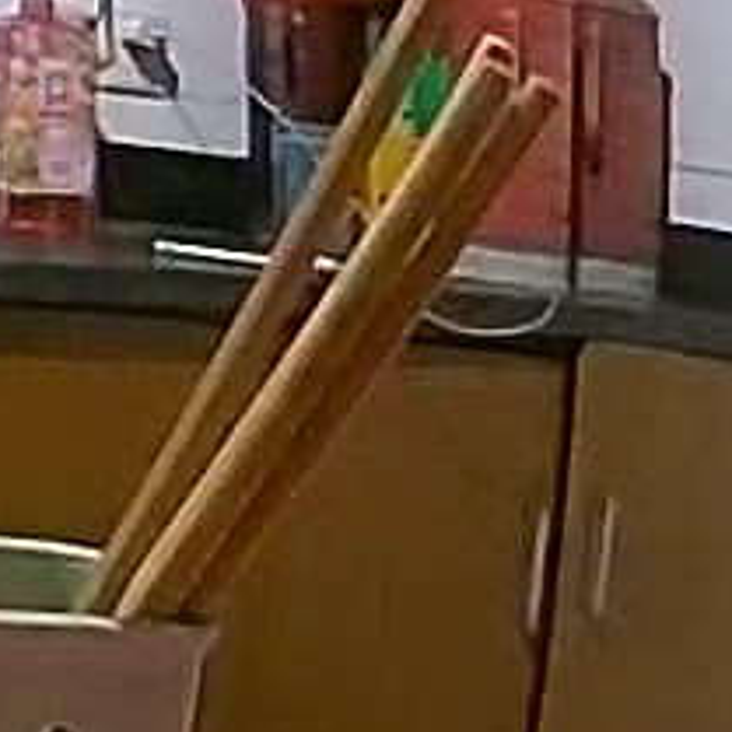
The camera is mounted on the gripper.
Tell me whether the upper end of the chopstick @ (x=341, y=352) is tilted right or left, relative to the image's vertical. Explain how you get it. Ends: upper (x=528, y=64); lower (x=139, y=635)
Result: Right
